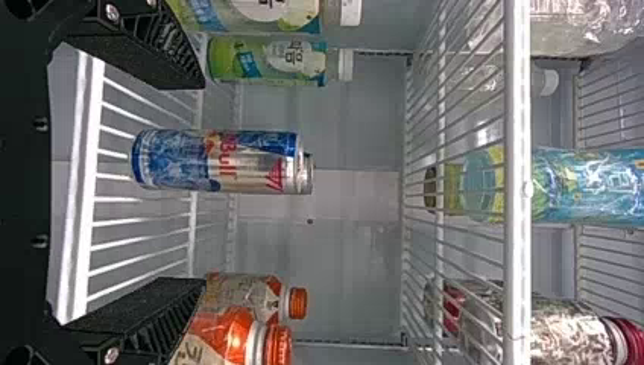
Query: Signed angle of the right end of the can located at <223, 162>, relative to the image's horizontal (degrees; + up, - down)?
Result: -2
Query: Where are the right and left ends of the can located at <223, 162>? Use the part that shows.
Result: <303, 164> and <131, 159>
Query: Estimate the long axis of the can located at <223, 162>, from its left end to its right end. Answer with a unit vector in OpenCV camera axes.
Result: [1.00, 0.03, 0.02]
